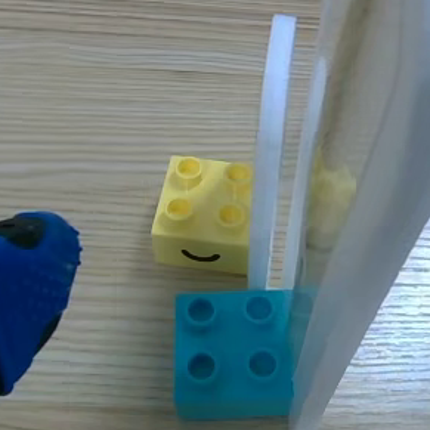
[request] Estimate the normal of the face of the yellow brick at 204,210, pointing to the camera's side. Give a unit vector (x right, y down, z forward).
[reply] (-0.07, -0.40, -0.91)
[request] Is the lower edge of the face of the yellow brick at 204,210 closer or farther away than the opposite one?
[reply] Closer
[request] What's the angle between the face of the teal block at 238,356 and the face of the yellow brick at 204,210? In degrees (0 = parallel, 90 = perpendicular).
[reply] 8°
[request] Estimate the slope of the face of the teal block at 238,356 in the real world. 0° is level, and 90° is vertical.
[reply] 2°
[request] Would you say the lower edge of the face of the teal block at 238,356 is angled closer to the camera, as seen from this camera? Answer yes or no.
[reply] Yes
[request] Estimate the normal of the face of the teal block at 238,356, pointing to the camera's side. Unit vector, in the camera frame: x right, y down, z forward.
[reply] (-0.04, -0.53, -0.85)
